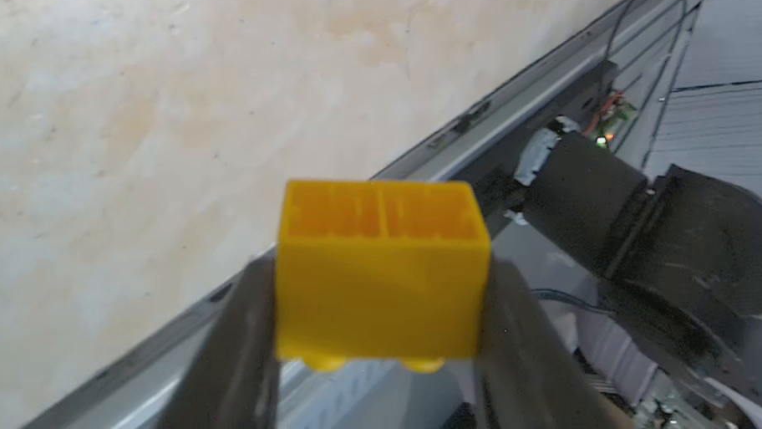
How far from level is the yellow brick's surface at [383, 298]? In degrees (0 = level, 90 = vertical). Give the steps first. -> Normal (right, down, forward): [0.05, 0.53, -0.84]
Up: [0.69, 0.59, -0.42]
Result: 45°
